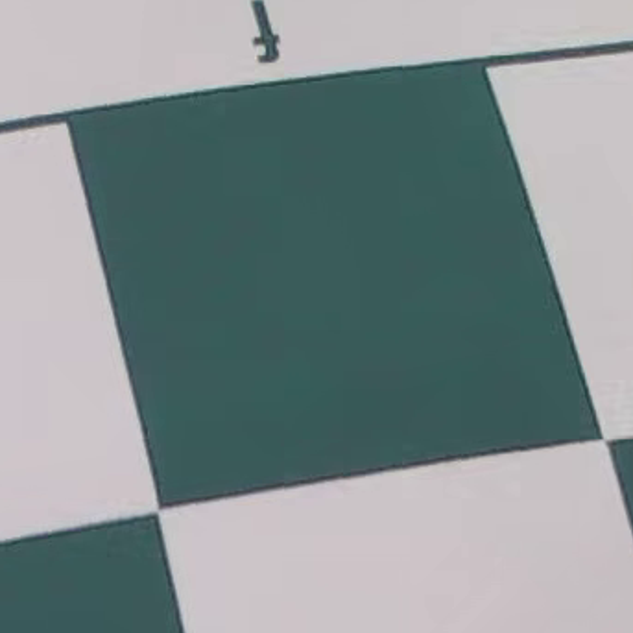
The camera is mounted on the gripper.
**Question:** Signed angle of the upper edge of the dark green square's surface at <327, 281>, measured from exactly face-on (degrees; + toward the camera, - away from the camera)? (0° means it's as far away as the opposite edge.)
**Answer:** -24

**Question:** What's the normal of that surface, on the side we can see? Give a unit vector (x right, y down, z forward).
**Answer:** x=0.11, y=-0.39, z=-0.91

